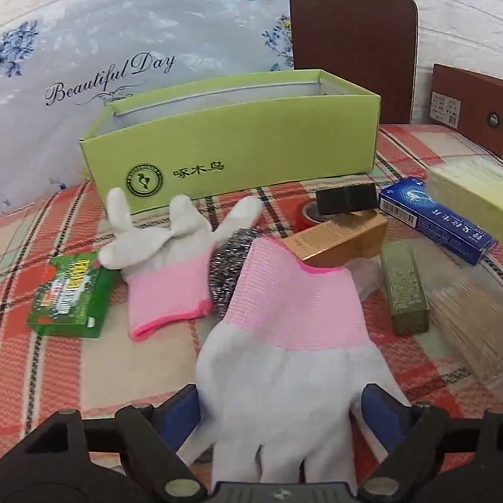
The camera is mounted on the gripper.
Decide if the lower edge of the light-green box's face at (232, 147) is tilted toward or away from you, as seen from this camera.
away
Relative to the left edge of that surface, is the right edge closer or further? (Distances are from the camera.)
further
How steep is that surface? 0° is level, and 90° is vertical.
88°
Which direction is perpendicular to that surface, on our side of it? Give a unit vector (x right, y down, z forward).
x=0.21, y=0.63, z=-0.74
